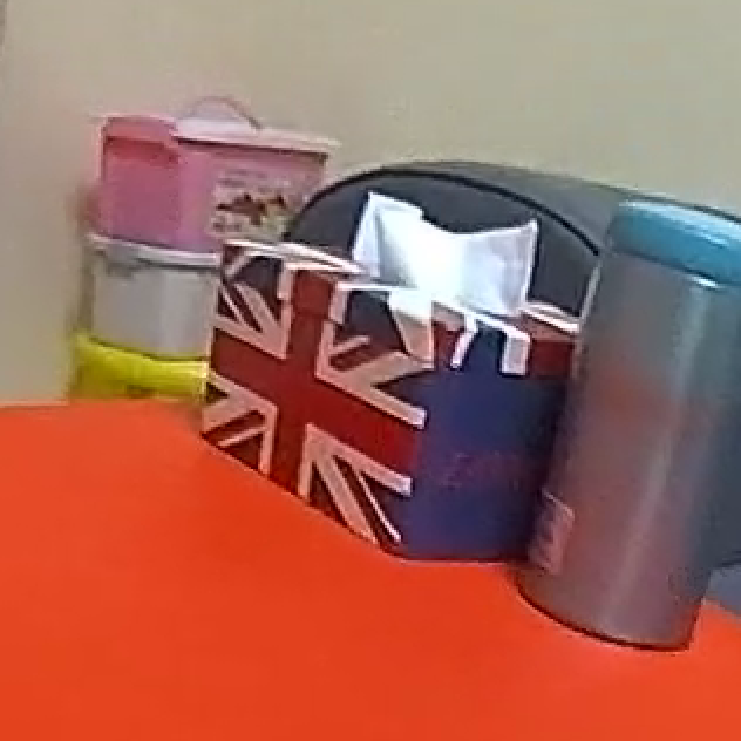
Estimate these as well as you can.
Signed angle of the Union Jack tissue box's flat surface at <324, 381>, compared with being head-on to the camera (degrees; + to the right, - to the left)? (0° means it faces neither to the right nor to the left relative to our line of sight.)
-57
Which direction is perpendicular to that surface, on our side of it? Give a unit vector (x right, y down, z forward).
[-0.83, -0.03, -0.56]
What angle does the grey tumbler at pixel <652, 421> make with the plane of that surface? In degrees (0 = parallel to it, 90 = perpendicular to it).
0 degrees
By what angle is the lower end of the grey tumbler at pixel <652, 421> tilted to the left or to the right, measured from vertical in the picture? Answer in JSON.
{"direction": "left", "degrees": 14}
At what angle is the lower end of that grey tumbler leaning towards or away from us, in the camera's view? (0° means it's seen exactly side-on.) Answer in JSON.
{"direction": "away", "degrees": 11}
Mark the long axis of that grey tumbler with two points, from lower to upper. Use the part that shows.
<599, 634> and <701, 210>
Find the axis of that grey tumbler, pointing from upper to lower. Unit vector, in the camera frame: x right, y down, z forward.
[-0.16, 0.97, 0.19]
